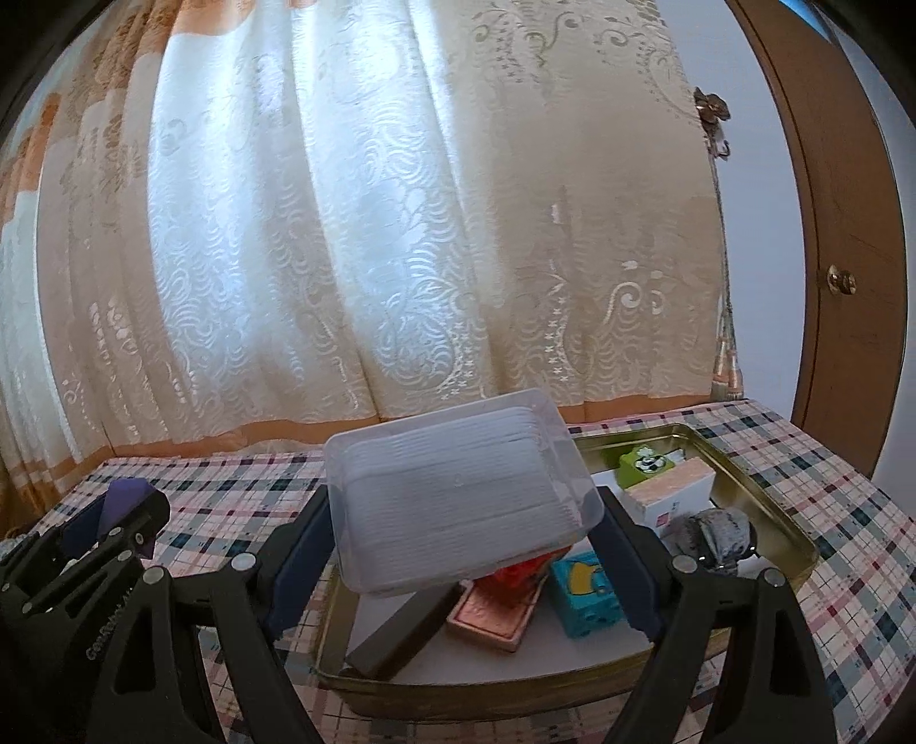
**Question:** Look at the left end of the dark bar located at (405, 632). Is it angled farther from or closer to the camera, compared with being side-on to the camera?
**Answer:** Closer to the camera.

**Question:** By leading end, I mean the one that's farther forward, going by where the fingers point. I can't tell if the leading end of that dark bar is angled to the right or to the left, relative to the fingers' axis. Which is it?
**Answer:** To the right.

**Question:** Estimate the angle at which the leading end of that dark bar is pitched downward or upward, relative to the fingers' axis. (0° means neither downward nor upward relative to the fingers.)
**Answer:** 4 deg upward.

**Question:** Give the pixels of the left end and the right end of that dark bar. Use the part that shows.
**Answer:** (351, 680) and (457, 581)

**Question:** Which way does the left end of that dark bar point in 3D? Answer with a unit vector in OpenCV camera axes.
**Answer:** [-0.57, 0.22, -0.79]

